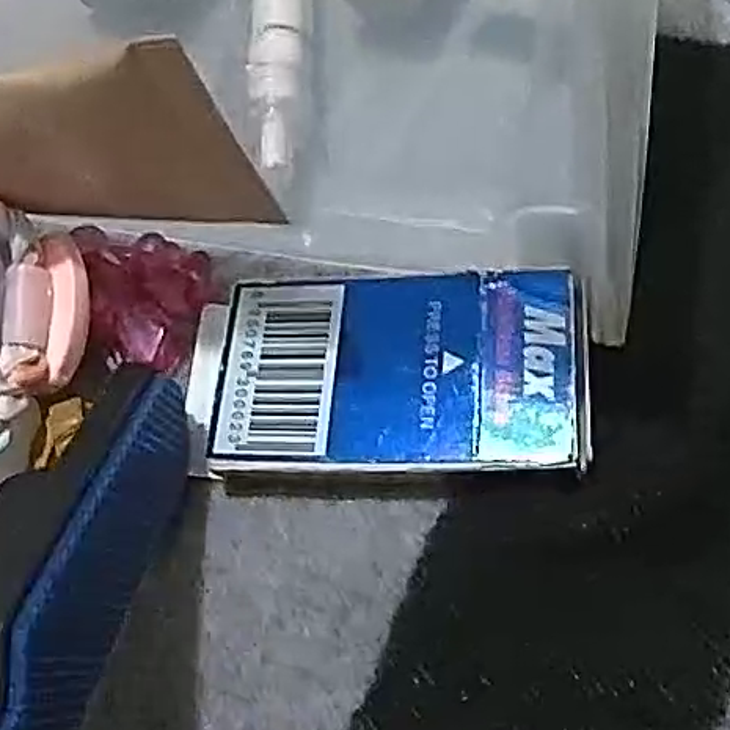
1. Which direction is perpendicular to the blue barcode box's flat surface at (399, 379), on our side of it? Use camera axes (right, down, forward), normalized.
(-0.21, -0.44, -0.87)
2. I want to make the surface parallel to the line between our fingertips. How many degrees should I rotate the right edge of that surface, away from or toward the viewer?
Turn it away from the viewer by 8 degrees.
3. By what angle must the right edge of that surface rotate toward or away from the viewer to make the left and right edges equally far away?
Turn it away from the viewer by 12 degrees.
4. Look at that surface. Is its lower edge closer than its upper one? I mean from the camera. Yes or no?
Yes.
